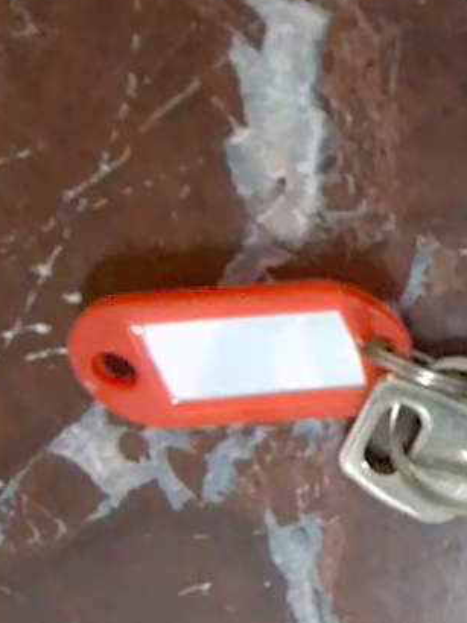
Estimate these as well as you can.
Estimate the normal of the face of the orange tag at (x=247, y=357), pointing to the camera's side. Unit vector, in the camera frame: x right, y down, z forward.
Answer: (-0.38, 0.44, -0.81)
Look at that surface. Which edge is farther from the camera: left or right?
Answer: the left edge
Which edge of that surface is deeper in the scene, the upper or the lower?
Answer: the lower edge
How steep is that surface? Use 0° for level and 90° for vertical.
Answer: 2 deg
